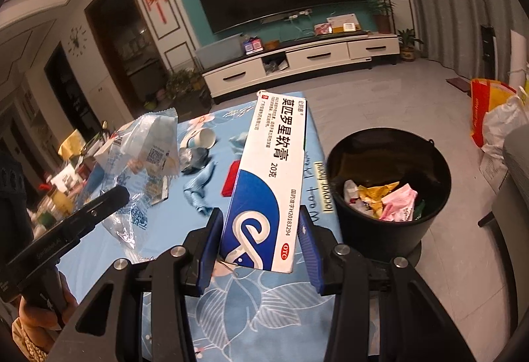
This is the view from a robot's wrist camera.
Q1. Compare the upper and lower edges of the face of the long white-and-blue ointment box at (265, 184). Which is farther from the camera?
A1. upper

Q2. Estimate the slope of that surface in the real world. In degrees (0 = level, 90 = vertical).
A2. 28 degrees

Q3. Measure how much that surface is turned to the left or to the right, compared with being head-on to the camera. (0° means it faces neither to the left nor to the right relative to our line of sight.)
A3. 4 degrees right

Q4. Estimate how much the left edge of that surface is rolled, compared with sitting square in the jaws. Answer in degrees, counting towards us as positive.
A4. 2

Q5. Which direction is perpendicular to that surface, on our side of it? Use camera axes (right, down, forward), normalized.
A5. [0.06, -0.43, -0.90]

